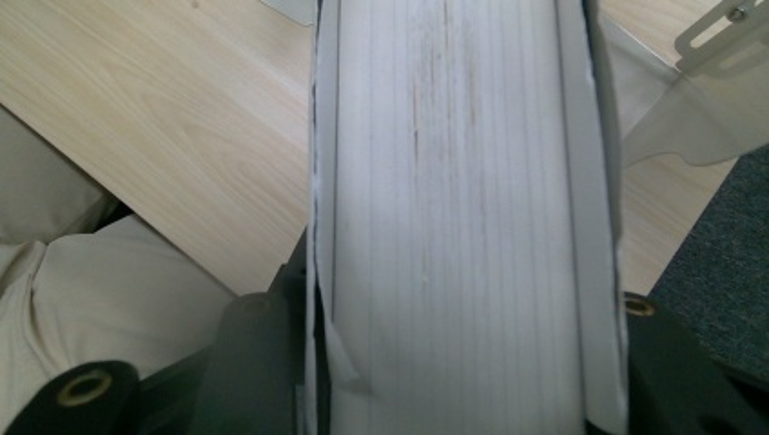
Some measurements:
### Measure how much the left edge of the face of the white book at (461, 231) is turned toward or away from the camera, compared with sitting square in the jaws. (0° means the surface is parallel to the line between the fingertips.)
away from the camera by 4 deg

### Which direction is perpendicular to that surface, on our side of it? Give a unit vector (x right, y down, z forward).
[-0.07, -0.11, -0.99]

